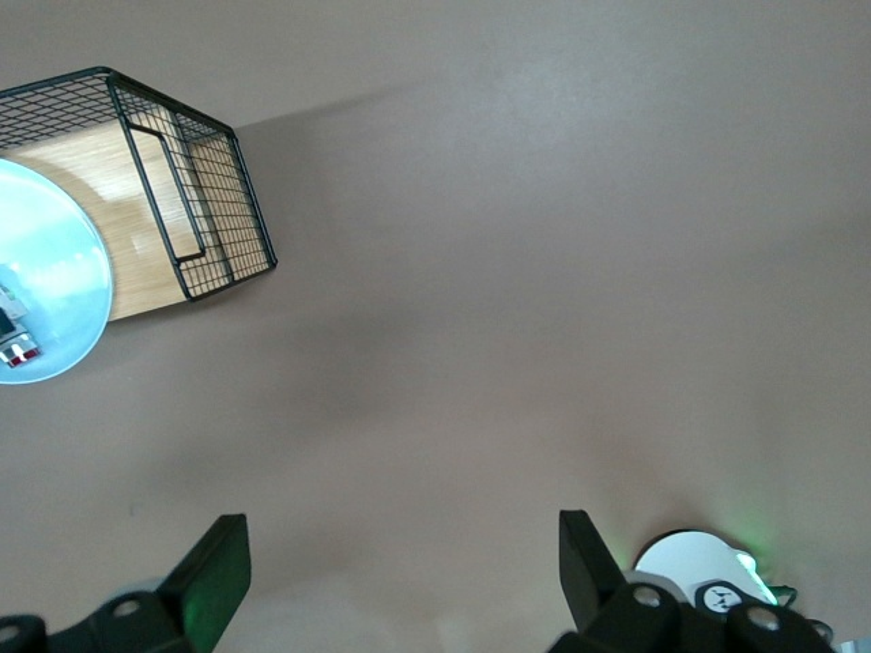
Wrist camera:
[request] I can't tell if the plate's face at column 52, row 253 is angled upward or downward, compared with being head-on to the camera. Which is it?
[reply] down
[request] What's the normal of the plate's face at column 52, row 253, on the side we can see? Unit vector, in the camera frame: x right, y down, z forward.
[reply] (0.04, 0.27, -0.96)
